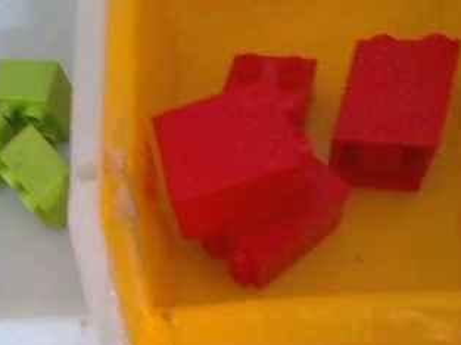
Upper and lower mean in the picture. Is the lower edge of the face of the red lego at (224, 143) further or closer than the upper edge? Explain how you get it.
Normal (right, down, forward): (-0.04, -0.45, -0.89)
Result: Closer.

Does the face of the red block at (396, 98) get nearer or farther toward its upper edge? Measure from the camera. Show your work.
Normal (right, down, forward): (-0.08, -0.45, -0.89)
Result: Farther.

